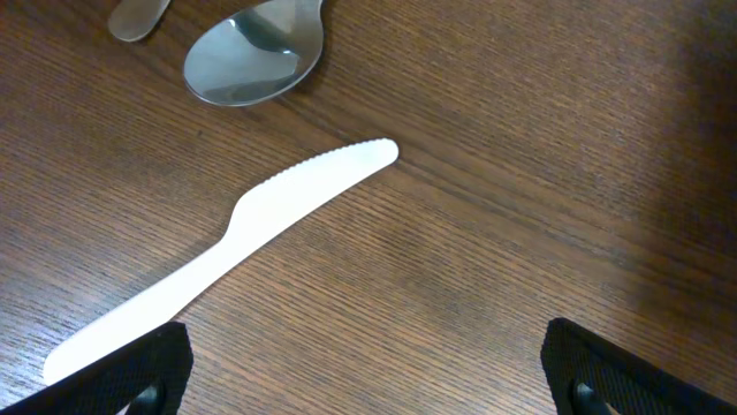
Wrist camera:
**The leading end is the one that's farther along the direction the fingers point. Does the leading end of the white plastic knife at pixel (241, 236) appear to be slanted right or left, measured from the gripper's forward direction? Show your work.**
Ends: right (385, 128); left (46, 383)
Axis, left to right (right, down, forward): x=0.80, y=-0.60, z=0.02
Fingers: x=0.01, y=-0.44, z=0.90
Result: right

